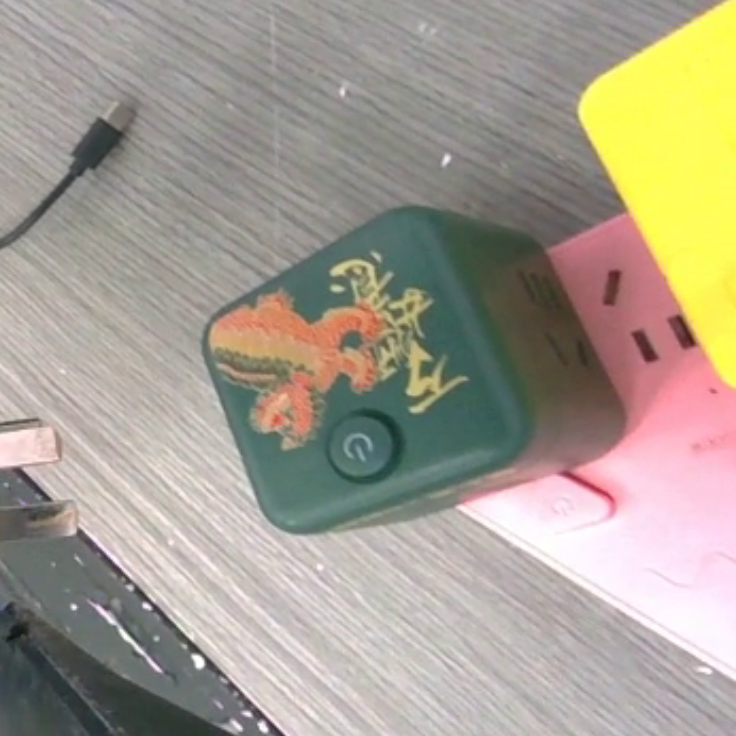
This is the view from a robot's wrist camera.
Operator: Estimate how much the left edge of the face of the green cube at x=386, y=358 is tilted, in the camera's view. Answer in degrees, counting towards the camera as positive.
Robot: -24
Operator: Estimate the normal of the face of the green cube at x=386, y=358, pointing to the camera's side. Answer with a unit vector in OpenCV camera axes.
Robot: [-0.42, -0.03, -0.91]
